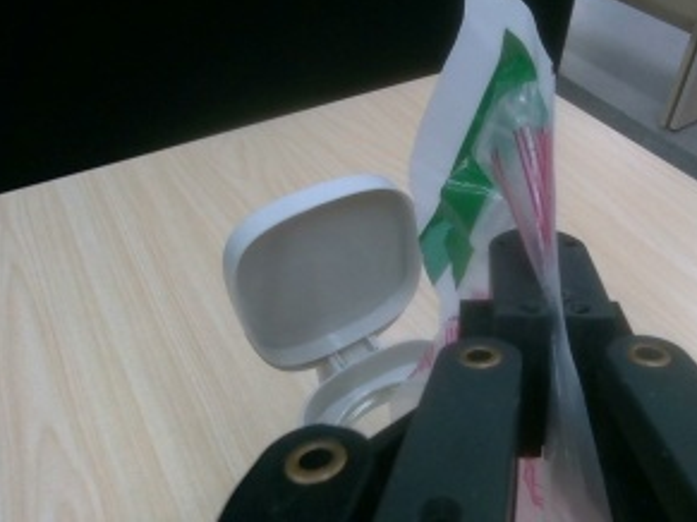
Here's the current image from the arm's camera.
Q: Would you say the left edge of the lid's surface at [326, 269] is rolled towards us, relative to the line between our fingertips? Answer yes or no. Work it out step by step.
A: Normal (right, down, forward): [0.50, 0.58, -0.65]
Line between the fingertips: [0.97, 0.01, -0.24]
Result: Yes
